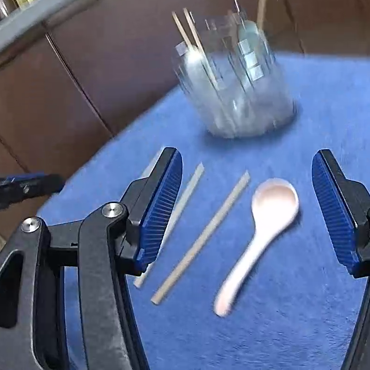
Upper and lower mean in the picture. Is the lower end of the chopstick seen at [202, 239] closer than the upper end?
Yes.
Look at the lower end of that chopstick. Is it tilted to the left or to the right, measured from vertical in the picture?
Left.
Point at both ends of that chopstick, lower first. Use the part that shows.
[153, 302] and [249, 173]
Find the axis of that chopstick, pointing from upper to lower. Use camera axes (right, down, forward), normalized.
(-0.61, 0.75, -0.28)
